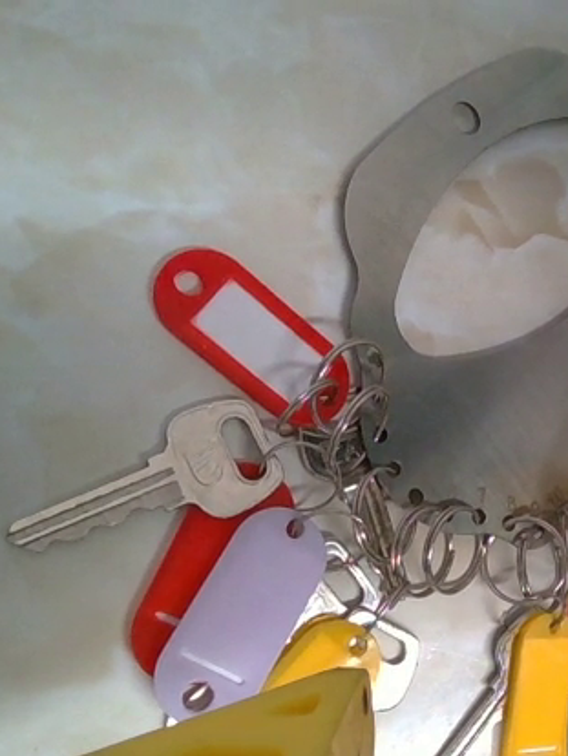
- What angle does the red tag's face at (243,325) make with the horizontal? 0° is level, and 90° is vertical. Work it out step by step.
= Normal (right, down, forward): (0.31, -0.15, -0.94)
Up: (0.31, -0.17, -0.94)
Result: 1 deg.
